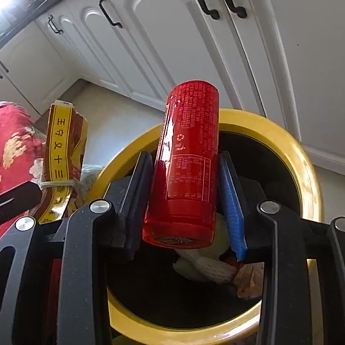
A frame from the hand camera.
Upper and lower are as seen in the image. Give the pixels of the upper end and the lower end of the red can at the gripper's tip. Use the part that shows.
(194,79) and (177,248)

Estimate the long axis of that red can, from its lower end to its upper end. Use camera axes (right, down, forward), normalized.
(0.12, -0.89, 0.43)

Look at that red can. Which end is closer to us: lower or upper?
Lower

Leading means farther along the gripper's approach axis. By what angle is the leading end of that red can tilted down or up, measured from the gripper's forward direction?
Up by 32°

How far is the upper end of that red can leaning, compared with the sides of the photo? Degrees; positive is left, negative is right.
-6

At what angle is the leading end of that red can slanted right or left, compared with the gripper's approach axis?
Right by 6°

